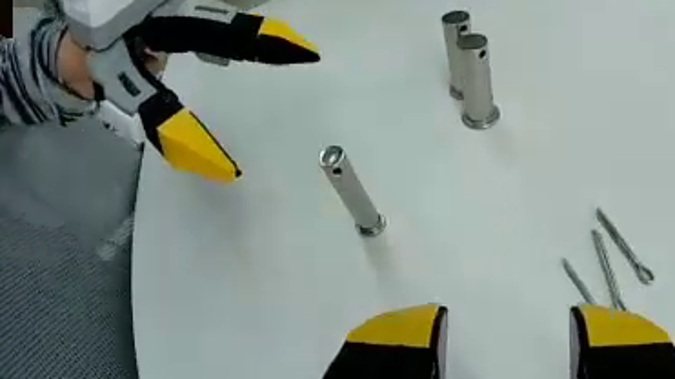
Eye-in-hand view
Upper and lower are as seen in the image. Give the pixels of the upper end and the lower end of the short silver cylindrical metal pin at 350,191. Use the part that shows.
325,147 and 377,234
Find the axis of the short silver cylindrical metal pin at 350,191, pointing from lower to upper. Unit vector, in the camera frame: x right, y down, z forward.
[-0.37, -0.58, -0.73]
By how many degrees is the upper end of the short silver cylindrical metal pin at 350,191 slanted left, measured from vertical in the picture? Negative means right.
31
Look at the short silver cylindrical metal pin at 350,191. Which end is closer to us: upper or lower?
upper
